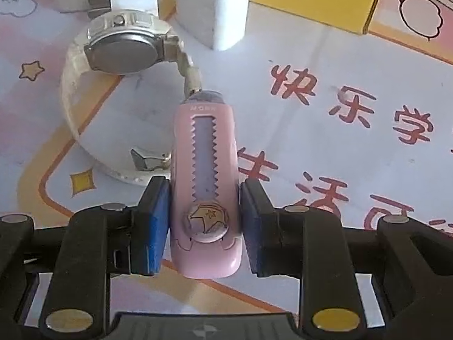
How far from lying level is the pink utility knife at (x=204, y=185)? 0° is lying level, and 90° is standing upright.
0°

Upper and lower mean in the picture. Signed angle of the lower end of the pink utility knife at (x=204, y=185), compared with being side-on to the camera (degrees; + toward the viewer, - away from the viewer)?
28

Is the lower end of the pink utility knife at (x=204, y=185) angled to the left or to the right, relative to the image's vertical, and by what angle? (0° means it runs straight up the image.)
2° right

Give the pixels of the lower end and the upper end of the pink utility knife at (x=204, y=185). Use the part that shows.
(x=208, y=279) and (x=201, y=90)

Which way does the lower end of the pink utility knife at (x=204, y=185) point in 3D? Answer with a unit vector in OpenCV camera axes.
(0.06, 0.88, -0.48)

